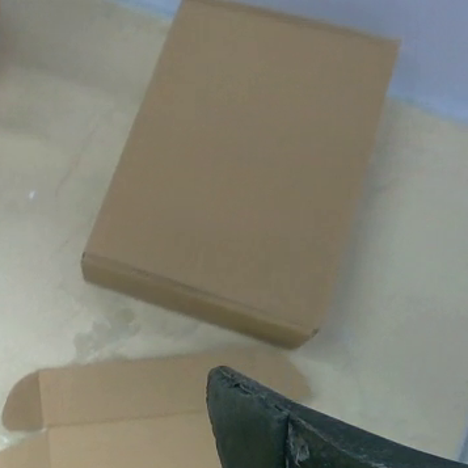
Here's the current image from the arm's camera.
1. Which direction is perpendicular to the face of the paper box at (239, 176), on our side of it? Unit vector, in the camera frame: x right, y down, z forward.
x=0.21, y=-0.36, z=-0.91
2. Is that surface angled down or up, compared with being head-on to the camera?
up
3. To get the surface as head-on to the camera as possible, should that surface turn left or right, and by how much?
turn it left by 14 degrees
